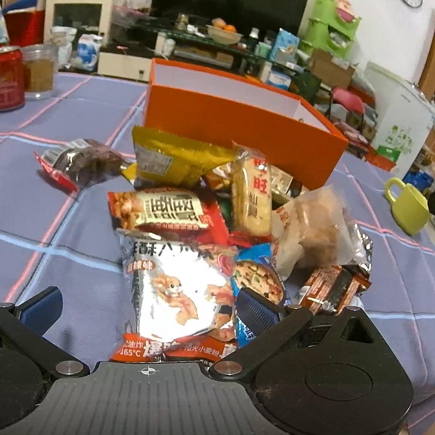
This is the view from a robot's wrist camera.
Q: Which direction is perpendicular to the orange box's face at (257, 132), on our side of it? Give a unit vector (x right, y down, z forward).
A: (-0.06, 0.68, -0.73)
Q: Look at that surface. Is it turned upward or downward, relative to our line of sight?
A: Downward.
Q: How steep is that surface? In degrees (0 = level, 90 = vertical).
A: 89°.
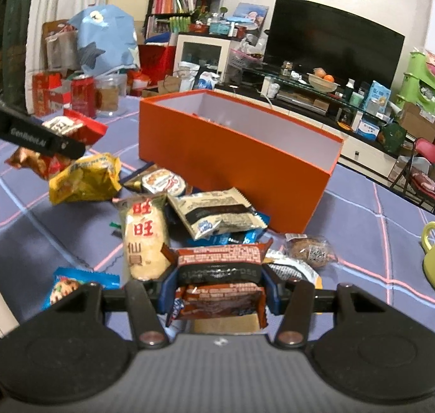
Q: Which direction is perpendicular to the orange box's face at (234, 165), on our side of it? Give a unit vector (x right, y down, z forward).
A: (-0.55, 0.46, -0.69)
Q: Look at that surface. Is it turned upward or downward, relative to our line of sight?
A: Downward.
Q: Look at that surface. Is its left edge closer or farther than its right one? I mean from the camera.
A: Farther.
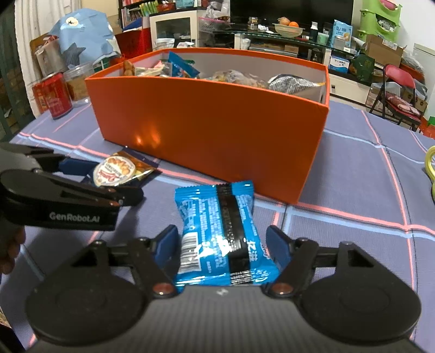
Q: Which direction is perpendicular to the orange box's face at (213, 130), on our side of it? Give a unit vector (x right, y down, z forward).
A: (-0.45, 0.64, -0.62)
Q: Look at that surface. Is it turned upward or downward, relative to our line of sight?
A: Downward.
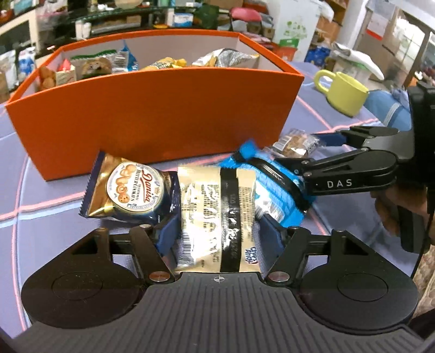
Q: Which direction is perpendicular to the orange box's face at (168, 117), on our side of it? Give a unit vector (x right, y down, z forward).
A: (0.31, 0.77, -0.55)
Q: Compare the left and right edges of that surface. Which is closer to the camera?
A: The left edge.
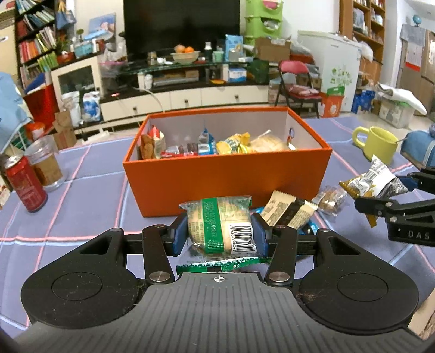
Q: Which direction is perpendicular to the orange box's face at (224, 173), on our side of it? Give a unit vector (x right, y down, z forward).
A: (0.10, 0.62, -0.78)
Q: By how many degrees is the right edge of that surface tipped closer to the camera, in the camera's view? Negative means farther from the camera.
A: -9
